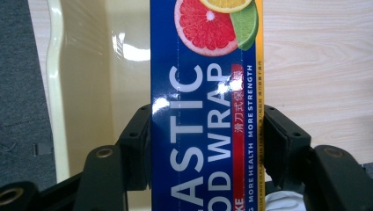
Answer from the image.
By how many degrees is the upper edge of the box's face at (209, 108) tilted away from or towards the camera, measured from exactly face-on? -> 0°
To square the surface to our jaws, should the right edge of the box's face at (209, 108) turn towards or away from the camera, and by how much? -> turn it towards the camera by 2°
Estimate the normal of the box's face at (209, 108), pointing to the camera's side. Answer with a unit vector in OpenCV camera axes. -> x=0.04, y=-0.02, z=-1.00
